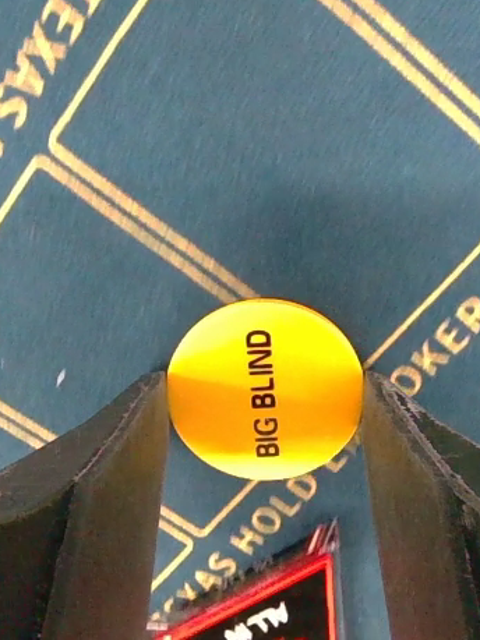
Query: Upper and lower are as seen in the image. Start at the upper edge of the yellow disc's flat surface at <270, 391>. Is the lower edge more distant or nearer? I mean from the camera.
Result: More distant.
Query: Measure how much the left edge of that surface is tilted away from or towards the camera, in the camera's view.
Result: 1 degree away.
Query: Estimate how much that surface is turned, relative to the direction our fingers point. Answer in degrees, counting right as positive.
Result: -1
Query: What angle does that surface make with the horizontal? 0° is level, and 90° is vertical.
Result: 4 degrees.
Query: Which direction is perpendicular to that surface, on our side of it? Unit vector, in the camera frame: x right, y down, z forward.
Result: x=-0.06, y=0.30, z=-0.95
